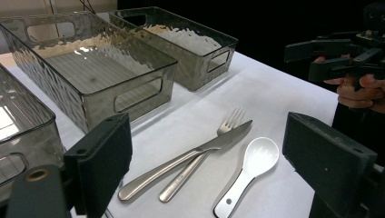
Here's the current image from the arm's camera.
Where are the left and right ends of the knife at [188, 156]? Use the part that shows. [117, 193] and [253, 123]
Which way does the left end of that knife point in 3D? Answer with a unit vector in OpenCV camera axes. [-0.81, 0.30, -0.51]
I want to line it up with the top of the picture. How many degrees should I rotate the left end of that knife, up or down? Turn it up by 27°
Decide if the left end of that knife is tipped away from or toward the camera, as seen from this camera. Toward
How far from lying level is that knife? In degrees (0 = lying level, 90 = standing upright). 3°
